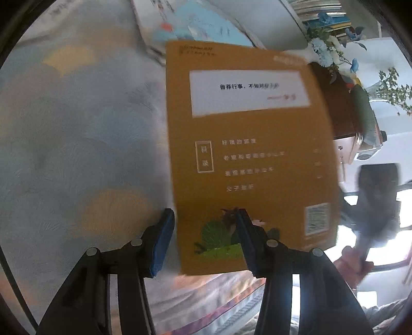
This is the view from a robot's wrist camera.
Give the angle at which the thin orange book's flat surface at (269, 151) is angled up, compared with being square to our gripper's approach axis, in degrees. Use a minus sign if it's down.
18
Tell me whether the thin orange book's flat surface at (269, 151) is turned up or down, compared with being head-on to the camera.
Up.
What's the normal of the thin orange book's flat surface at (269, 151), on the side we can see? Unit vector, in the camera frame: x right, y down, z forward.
(-0.03, -0.07, -1.00)
